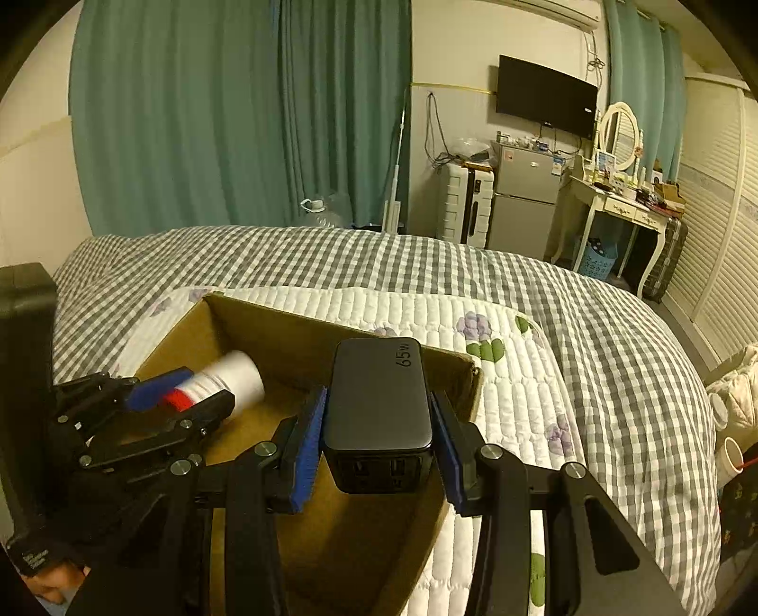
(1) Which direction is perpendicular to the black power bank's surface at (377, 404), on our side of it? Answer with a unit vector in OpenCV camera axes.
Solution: x=-0.05, y=-0.85, z=-0.52
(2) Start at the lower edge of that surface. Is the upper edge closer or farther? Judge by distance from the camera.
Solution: Farther.
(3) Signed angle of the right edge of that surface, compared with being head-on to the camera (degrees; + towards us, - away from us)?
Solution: 4
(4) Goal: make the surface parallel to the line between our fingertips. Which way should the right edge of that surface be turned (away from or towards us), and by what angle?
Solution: Turn it 3 degrees away from us.
